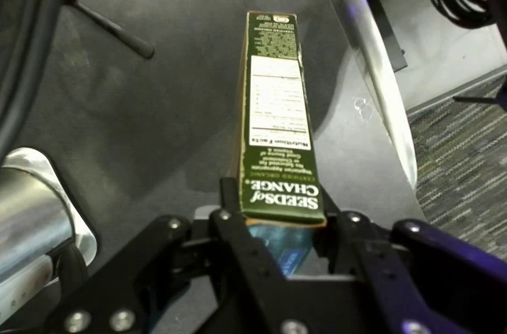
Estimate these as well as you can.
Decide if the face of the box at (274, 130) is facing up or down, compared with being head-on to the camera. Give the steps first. Normal (right, down, forward): x=0.11, y=-0.65, z=-0.76
Result: Up.
